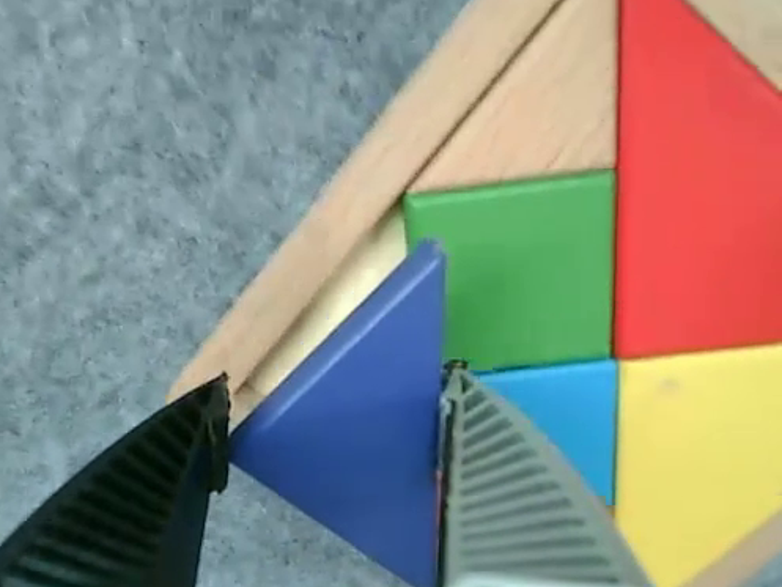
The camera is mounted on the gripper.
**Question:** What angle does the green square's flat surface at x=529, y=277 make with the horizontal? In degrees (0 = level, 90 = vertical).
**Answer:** 1°

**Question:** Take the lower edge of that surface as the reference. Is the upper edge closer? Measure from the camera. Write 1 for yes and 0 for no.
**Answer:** 1

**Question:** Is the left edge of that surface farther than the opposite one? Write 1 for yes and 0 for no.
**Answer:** 0

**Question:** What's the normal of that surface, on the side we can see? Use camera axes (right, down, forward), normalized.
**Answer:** (0.10, 0.38, -0.92)

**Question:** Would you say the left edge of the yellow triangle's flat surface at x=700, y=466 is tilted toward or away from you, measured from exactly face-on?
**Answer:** toward

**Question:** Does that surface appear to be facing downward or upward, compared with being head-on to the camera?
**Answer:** down

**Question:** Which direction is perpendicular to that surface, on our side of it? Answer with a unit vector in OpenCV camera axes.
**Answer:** (0.10, 0.37, -0.93)

